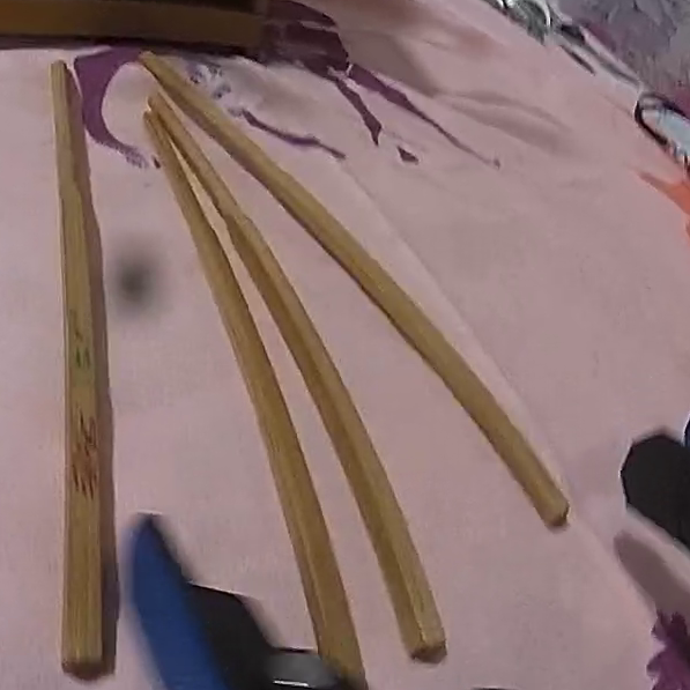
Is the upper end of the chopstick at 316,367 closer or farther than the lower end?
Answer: Farther.
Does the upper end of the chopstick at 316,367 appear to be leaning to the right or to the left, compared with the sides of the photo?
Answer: To the left.
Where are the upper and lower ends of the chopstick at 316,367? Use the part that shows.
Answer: 154,92 and 437,659
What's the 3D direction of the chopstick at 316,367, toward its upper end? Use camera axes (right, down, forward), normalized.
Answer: [-0.42, -0.72, 0.56]
